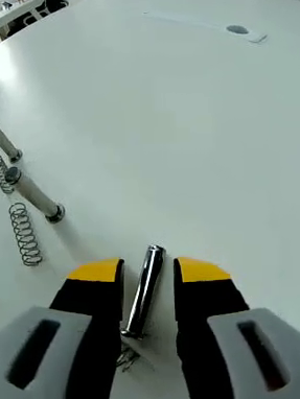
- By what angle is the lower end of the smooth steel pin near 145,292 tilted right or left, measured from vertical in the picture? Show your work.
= Ends: lower 132,338; upper 157,245
Result: Left by 15 degrees.
